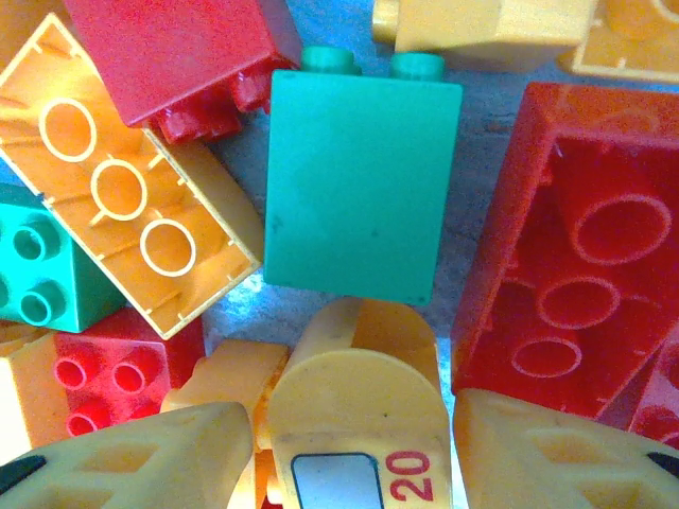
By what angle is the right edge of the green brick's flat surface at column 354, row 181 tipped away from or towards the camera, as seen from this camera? Towards by 6°.
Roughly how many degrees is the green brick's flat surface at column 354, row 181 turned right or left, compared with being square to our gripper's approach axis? Left by 8°.
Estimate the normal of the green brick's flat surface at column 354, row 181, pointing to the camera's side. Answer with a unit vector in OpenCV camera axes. [-0.15, 0.27, -0.95]
